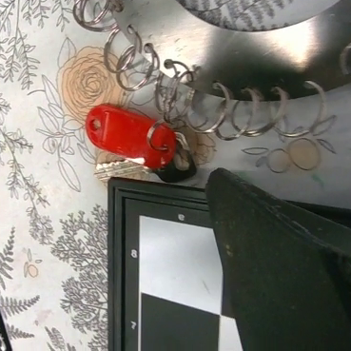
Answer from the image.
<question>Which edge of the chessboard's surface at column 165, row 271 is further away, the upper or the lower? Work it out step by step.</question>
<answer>Normal (right, down, forward): (-0.33, 0.24, -0.91)
Result: lower</answer>
